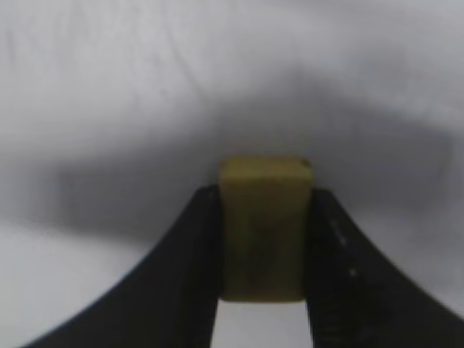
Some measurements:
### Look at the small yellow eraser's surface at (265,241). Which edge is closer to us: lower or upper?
The upper edge.

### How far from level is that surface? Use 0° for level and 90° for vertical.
4°.

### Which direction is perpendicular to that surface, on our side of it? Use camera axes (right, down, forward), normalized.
(0.00, 0.36, -0.93)

